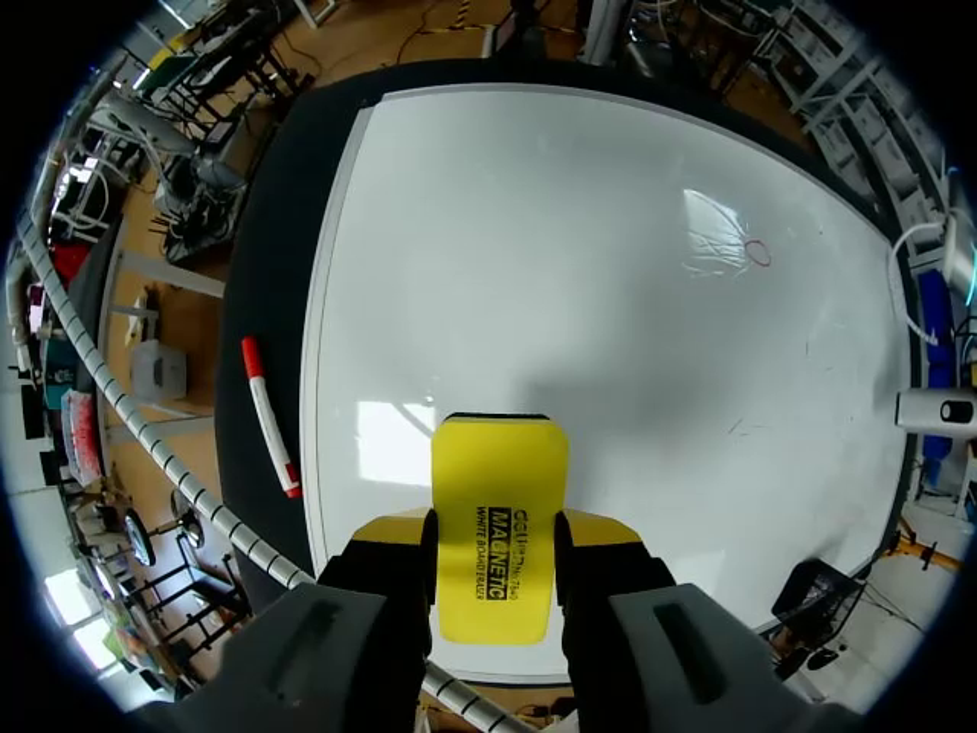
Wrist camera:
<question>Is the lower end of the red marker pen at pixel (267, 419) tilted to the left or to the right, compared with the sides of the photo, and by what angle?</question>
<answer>To the right by 17 degrees.</answer>
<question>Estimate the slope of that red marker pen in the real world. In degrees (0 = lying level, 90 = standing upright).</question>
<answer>0 degrees.</answer>
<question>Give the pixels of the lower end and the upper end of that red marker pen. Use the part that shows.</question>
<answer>(296, 498) and (246, 337)</answer>
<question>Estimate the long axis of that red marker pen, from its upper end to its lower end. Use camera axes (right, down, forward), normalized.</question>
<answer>x=0.37, y=0.93, z=-0.06</answer>
